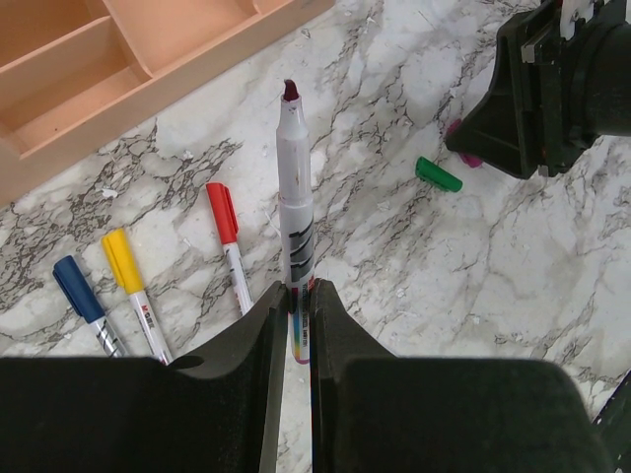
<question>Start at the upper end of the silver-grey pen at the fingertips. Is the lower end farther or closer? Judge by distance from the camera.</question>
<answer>farther</answer>
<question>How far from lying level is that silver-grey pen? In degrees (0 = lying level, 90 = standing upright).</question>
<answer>43 degrees</answer>
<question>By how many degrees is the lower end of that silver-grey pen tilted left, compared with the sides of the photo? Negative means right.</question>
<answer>-2</answer>
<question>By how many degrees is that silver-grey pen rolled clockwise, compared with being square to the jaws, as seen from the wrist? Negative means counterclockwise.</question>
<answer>0</answer>
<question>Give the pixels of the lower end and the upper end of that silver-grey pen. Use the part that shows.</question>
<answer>(302, 364) and (291, 79)</answer>
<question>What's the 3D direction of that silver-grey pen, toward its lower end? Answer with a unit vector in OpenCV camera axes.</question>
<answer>x=0.00, y=0.77, z=0.64</answer>
